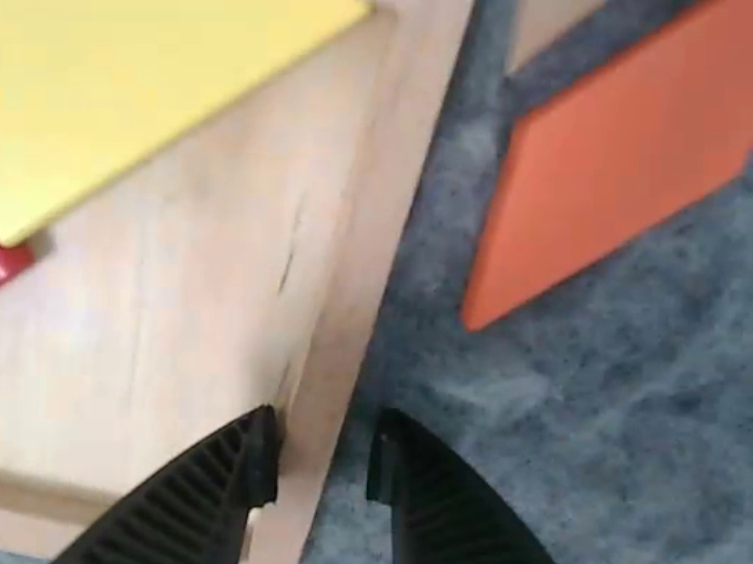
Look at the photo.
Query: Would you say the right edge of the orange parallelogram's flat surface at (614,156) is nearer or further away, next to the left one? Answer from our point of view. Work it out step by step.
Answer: Normal (right, down, forward): x=0.09, y=0.28, z=-0.96
Result: Further away
